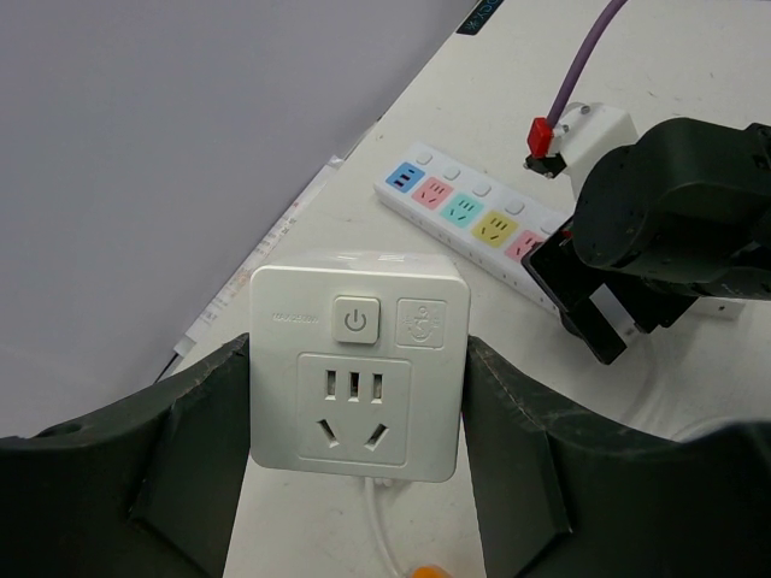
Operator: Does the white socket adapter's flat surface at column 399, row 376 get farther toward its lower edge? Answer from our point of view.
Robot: Yes.
